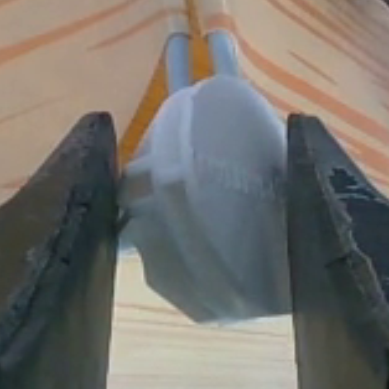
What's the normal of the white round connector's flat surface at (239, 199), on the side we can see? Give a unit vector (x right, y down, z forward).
x=0.73, y=-0.20, z=-0.65

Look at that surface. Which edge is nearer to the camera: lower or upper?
Lower

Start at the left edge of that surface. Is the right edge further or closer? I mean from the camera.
Further

